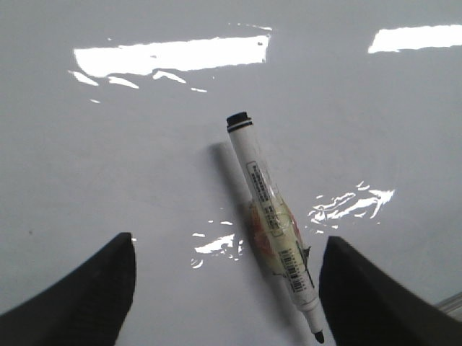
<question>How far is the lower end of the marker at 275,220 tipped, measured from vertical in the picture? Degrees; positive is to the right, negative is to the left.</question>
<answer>21</answer>
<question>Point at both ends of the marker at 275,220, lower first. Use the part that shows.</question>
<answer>322,342 and 234,114</answer>
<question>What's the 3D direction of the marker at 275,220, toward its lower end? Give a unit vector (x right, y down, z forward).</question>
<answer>x=0.35, y=0.93, z=-0.05</answer>
